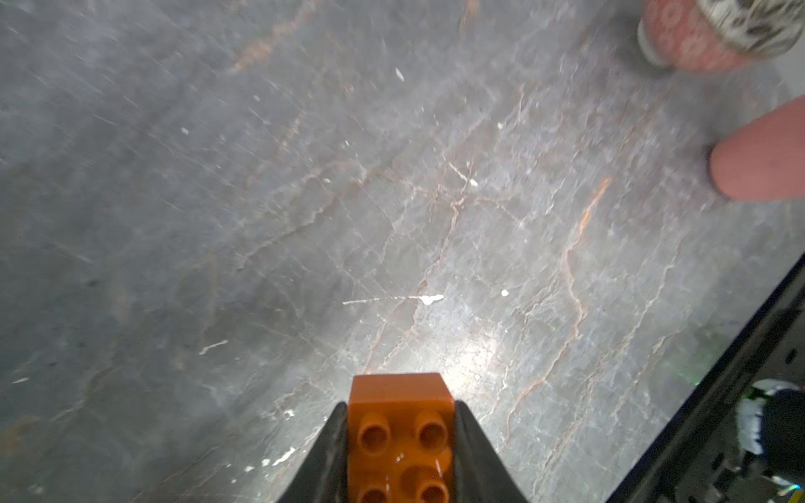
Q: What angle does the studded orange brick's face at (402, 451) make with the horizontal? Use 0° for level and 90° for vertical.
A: 8°
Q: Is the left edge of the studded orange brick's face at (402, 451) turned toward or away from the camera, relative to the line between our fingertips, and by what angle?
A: 3° toward
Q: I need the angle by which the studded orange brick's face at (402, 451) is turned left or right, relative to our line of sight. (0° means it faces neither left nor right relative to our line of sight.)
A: 4° right
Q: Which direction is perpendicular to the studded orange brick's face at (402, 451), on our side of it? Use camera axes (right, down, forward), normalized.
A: [0.07, -0.16, -0.98]
